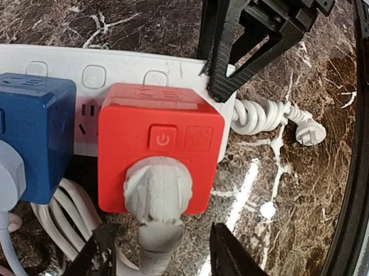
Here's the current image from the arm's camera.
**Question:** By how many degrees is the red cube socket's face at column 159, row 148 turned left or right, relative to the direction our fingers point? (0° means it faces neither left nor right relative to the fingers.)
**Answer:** right by 7 deg

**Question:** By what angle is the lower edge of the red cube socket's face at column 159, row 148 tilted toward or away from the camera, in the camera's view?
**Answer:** away by 23 deg

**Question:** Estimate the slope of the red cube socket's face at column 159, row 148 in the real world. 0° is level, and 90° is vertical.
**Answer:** 36 deg

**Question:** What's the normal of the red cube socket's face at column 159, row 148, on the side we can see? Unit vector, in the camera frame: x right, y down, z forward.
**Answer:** (0.19, 0.34, -0.92)

